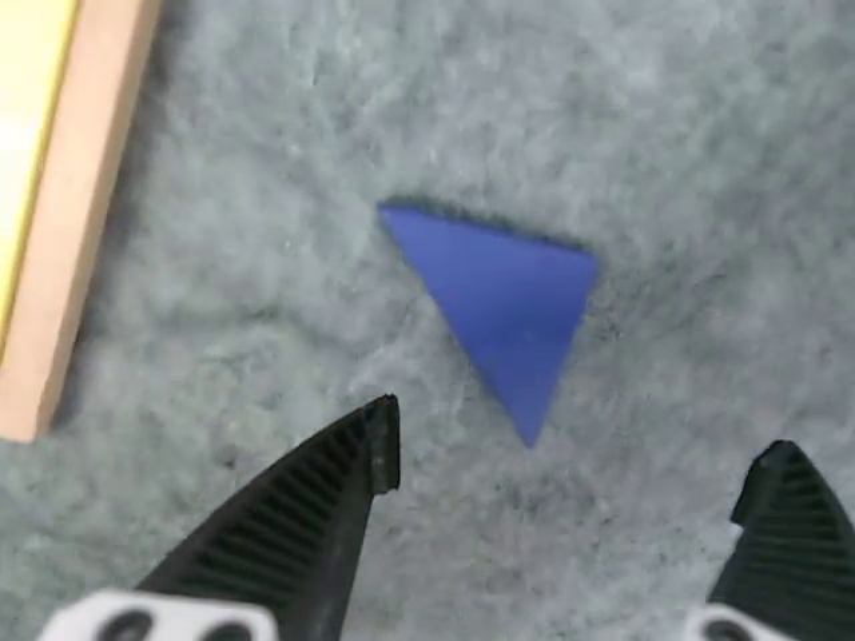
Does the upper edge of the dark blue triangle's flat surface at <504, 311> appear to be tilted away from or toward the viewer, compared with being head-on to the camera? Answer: Toward the viewer
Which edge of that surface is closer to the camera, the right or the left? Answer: The left edge
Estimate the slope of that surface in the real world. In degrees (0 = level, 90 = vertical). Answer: 5 degrees
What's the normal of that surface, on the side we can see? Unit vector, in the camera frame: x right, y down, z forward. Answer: x=0.08, y=0.31, z=-0.95
